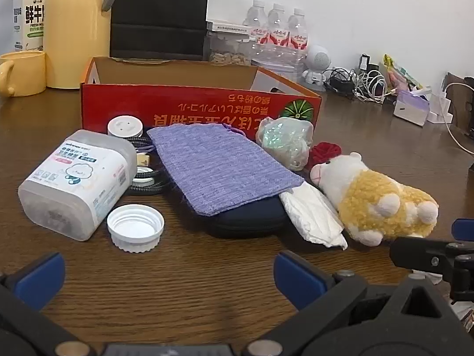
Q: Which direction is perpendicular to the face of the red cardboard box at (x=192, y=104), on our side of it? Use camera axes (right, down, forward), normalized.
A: x=0.35, y=0.52, z=-0.78
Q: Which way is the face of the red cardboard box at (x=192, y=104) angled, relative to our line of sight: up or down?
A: down
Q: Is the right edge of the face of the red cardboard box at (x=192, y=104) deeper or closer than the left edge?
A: deeper
